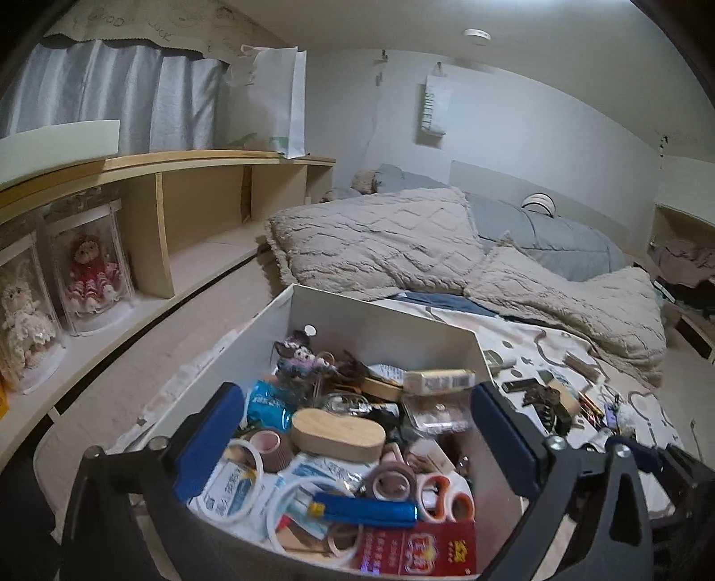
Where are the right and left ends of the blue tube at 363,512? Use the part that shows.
418,516 and 309,502
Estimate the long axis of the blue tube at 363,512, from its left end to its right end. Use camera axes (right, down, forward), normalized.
(0.98, 0.04, -0.17)
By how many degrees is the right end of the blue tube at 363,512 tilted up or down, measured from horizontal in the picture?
down by 7°
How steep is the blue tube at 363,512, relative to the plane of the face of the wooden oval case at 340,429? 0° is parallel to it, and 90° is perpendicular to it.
7°
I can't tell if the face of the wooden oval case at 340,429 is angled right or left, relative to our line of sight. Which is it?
right
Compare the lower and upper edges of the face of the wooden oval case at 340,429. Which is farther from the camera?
upper
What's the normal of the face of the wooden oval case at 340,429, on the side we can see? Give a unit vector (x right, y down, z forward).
(0.13, -0.98, -0.17)
